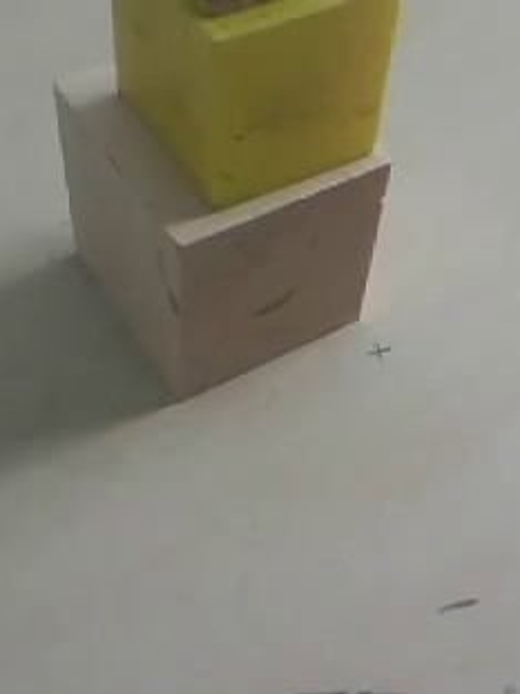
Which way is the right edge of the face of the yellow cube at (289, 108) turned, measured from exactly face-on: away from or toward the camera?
away
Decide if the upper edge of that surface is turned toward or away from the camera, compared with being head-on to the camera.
toward
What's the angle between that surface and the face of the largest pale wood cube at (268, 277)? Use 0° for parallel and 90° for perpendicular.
4°
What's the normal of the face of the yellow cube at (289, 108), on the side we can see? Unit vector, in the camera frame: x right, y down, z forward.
[0.45, 0.71, -0.54]
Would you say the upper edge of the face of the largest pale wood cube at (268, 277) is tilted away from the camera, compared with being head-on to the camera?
no
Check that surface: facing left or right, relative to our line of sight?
right
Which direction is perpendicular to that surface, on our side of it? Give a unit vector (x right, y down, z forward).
[0.51, 0.70, -0.50]
